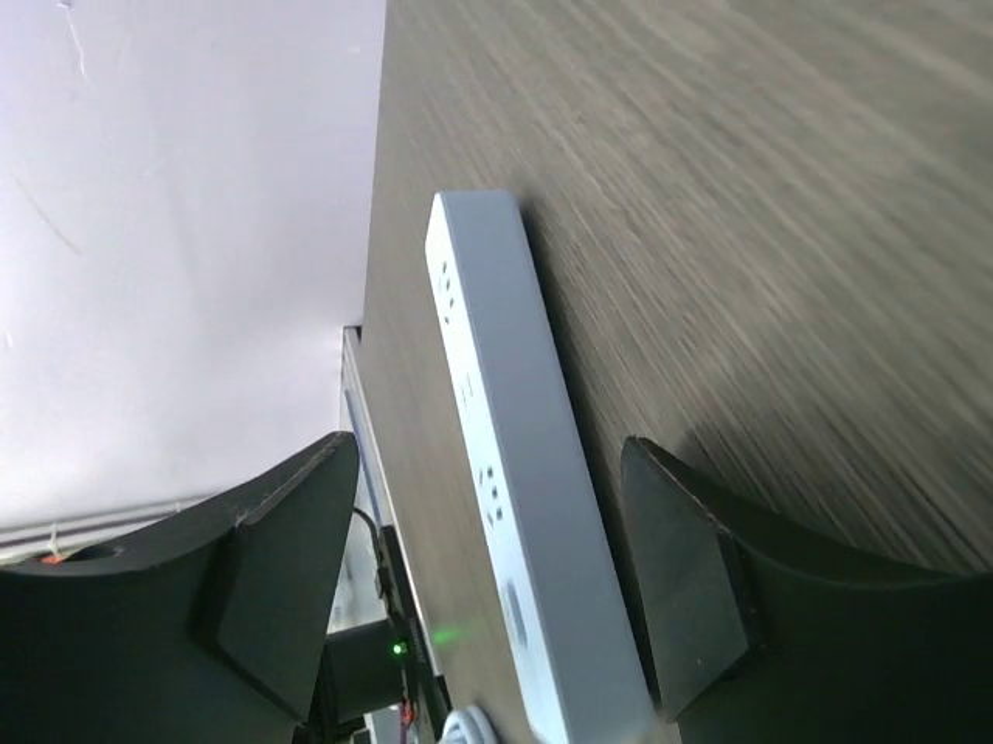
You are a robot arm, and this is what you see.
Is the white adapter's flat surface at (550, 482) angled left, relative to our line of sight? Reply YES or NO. NO
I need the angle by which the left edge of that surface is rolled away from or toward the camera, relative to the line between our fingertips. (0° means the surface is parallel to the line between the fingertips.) 7° toward
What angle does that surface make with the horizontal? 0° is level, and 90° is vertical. 78°
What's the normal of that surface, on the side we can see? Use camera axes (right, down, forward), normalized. x=0.12, y=-0.25, z=-0.96
